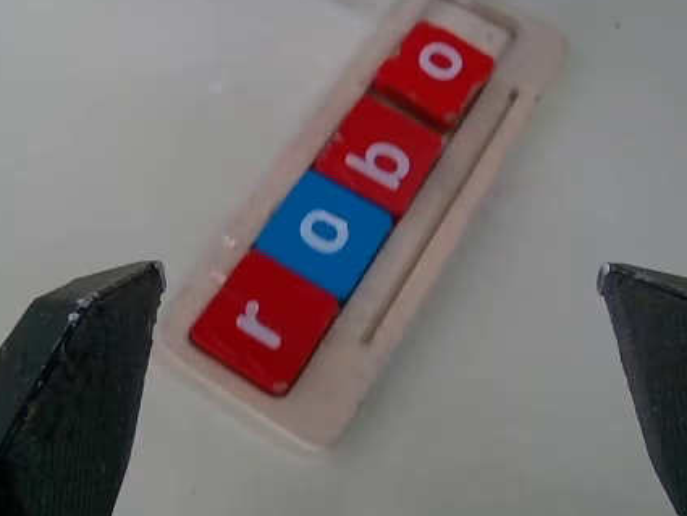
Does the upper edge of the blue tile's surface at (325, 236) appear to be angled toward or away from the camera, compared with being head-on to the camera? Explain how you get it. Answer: Normal (right, down, forward): (0.12, -0.36, -0.93)
Result: Away from the camera.
